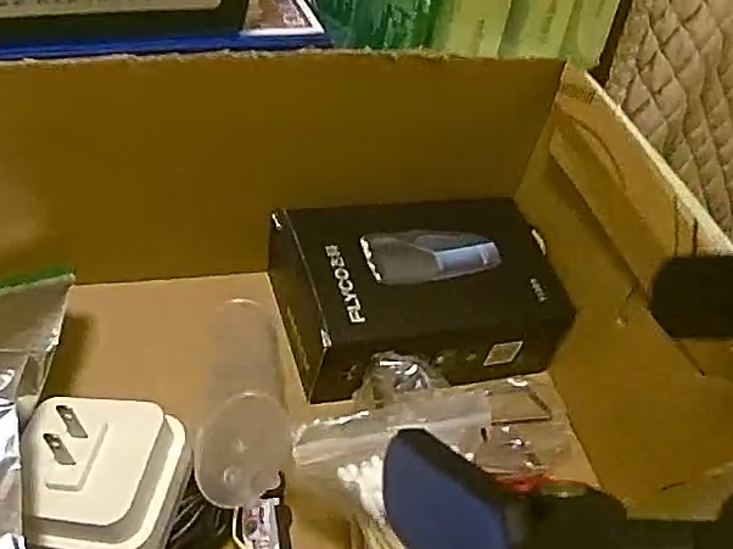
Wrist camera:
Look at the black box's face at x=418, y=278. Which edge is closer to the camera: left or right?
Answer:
The left edge.
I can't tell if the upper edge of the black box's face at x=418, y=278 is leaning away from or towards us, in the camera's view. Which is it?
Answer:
Away from us.
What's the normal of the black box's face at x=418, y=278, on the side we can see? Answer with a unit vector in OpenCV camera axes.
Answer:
(0.26, -0.64, -0.72)
